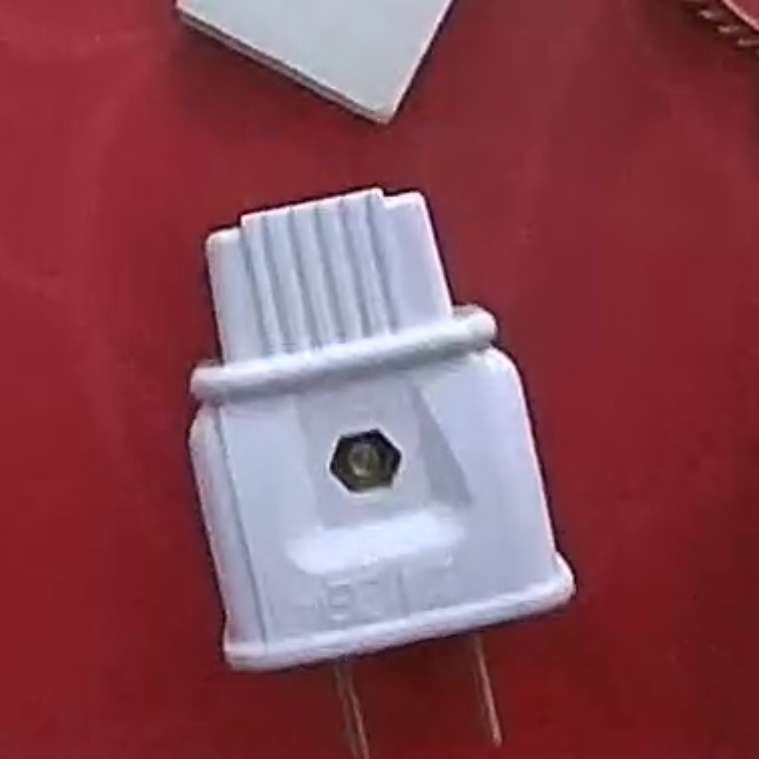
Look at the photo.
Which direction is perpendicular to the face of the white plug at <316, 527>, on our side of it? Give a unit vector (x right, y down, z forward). x=0.06, y=0.01, z=-1.00
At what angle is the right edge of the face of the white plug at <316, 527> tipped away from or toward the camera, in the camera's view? 1 degree away
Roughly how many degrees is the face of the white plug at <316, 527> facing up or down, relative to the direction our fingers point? 33 degrees up
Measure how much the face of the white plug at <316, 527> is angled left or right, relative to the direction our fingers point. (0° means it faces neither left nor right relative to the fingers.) 0 degrees
